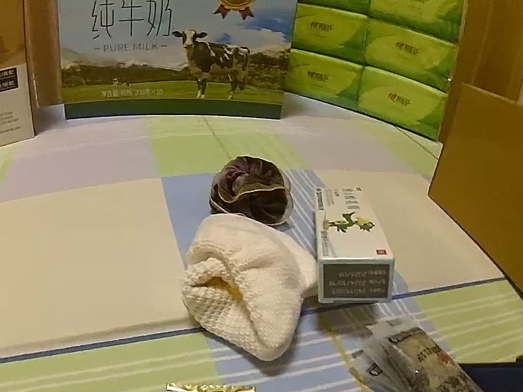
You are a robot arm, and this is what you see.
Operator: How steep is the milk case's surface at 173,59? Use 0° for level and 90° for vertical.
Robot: 89 degrees
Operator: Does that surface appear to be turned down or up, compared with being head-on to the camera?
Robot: down
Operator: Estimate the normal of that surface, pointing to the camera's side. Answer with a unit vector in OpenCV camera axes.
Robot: [0.18, 0.48, -0.86]
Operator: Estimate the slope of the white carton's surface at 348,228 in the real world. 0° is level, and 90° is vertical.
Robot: 19 degrees
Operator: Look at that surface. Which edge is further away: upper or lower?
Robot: upper
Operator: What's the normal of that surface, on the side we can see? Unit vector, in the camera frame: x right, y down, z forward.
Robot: [-0.10, -0.95, -0.29]
